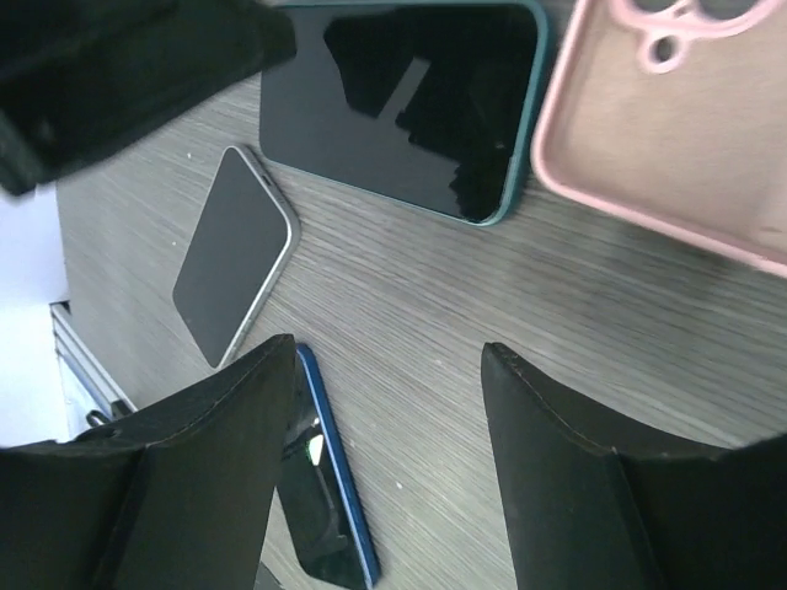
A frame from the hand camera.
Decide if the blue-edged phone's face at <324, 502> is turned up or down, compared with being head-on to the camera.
down
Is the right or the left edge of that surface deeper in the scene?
left
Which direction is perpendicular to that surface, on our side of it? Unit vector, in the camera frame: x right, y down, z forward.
x=-0.66, y=0.20, z=-0.73
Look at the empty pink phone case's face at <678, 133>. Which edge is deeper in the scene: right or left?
left
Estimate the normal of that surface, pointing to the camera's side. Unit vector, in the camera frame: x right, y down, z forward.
x=-0.67, y=0.24, z=-0.70
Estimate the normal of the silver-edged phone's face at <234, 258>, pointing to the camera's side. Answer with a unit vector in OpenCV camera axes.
x=-0.64, y=0.21, z=-0.74
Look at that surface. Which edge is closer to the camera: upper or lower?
upper
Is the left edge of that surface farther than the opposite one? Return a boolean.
true
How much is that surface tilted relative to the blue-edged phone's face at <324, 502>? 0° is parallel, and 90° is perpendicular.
1 deg
